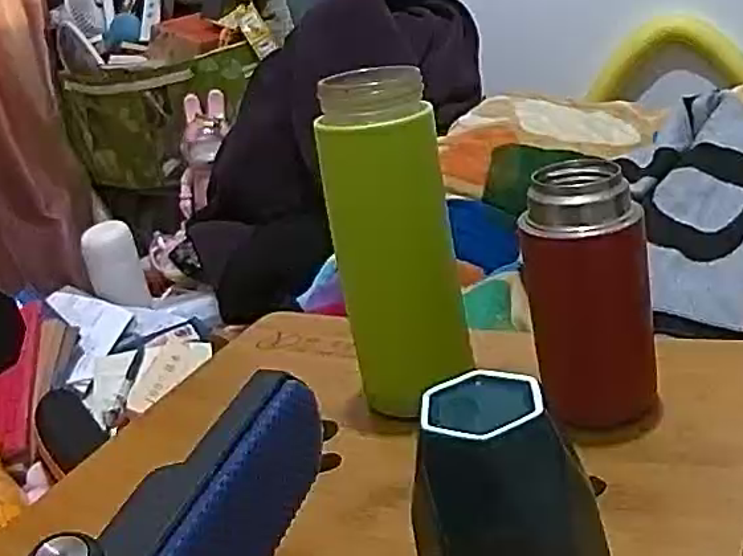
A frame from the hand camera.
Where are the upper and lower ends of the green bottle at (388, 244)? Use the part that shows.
(362, 69) and (423, 417)

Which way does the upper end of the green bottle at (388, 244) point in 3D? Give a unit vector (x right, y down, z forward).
[-0.17, -0.92, -0.36]

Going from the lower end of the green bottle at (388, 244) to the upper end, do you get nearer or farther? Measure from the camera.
Nearer.

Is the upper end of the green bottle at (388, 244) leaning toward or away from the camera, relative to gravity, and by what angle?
2° away.

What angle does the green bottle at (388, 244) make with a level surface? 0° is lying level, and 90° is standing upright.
88°.

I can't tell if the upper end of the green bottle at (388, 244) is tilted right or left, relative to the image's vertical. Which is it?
Left.

